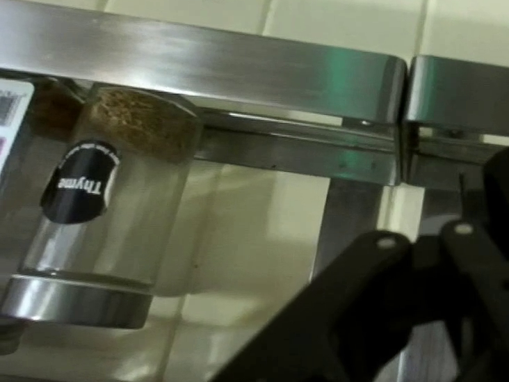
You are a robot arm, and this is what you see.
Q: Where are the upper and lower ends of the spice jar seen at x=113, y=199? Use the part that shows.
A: x=152, y=87 and x=71, y=323
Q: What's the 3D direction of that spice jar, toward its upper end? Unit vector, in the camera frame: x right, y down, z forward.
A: x=0.20, y=-0.95, z=0.24
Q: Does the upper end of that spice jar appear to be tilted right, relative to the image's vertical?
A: yes
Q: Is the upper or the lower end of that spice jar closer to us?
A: lower
